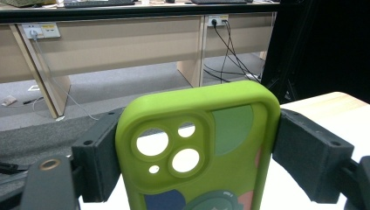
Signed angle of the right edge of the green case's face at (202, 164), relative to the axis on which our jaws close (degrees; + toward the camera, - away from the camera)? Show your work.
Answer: Normal (right, down, forward): x=0.20, y=0.36, z=-0.91
Line between the fingertips: x=1.00, y=0.01, z=0.00
Result: -12
